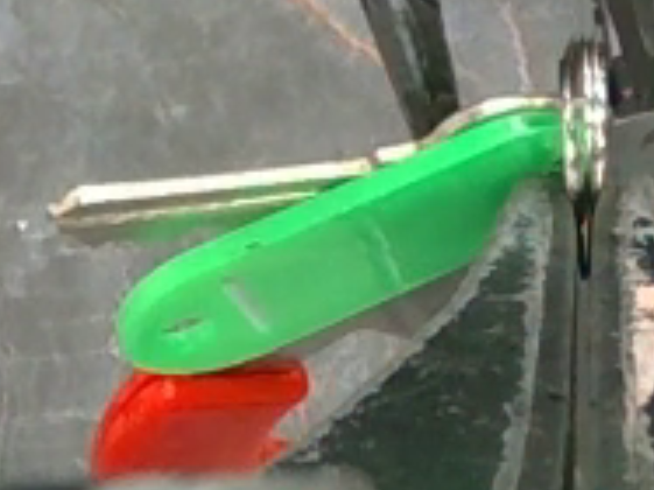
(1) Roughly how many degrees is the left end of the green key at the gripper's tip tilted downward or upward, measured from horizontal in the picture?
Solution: 28° downward.
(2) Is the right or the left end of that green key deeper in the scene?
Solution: The left end.
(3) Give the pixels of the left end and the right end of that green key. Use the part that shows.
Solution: <130, 367> and <571, 128>
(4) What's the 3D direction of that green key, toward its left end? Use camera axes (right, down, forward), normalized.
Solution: (-0.79, 0.43, 0.43)
